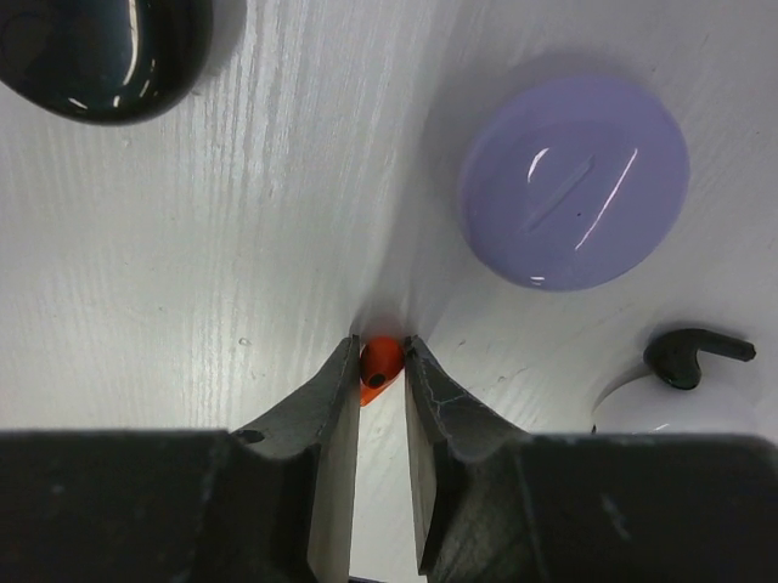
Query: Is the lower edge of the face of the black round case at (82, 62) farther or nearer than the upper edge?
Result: farther
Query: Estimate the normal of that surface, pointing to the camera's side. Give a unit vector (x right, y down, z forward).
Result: (-0.04, 0.60, -0.80)
